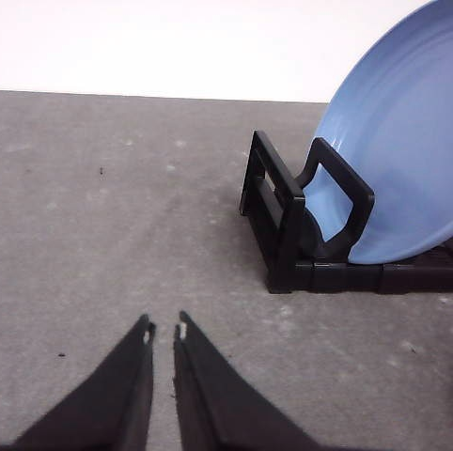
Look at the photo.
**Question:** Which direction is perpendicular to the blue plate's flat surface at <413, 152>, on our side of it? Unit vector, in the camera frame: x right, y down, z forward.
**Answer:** (-0.87, -0.30, -0.39)

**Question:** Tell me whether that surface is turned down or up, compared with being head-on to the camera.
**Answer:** Up.

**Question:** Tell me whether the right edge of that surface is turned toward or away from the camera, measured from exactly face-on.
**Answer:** Toward.

